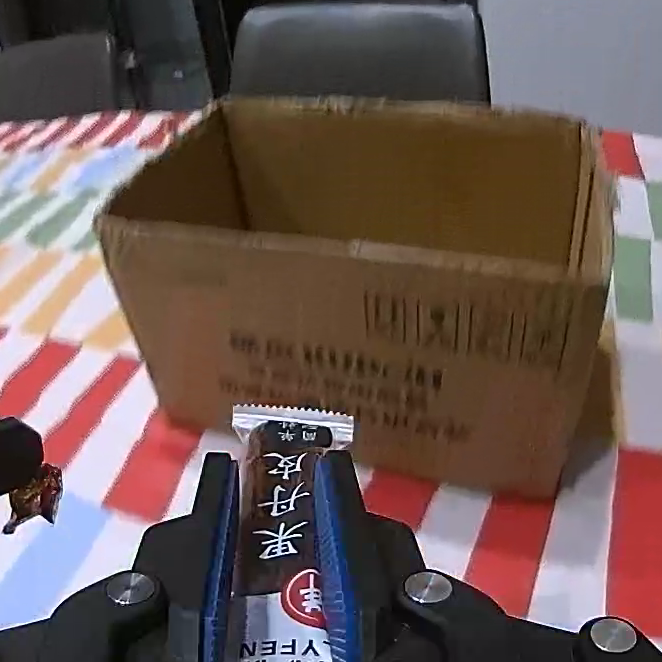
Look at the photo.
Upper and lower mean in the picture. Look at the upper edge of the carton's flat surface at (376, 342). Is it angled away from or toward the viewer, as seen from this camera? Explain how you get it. Normal (right, down, forward): [-0.33, 0.67, -0.66]
Result: Toward
